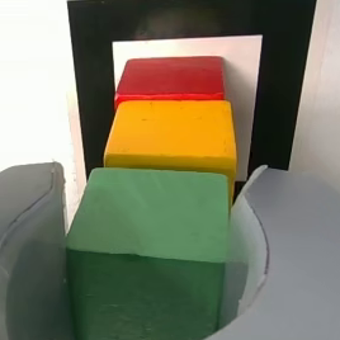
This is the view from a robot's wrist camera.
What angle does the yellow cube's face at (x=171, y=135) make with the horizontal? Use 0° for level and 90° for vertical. 88 deg
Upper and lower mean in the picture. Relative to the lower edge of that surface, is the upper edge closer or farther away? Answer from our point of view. farther away
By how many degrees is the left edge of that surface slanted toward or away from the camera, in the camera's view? toward by 2 deg
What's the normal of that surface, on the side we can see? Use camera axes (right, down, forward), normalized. (0.02, -0.84, -0.55)
